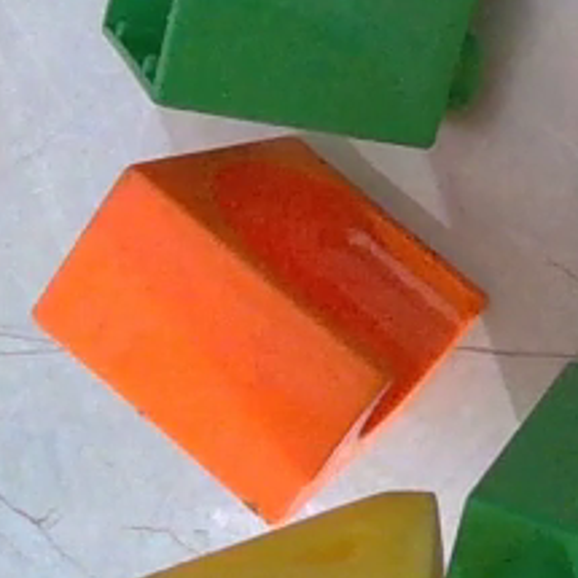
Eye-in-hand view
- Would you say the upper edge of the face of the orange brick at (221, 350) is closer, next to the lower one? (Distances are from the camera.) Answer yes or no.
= Yes
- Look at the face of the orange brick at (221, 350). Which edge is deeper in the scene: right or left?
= Left
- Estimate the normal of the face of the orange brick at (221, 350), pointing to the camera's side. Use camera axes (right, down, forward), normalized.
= [-0.46, 0.23, -0.86]
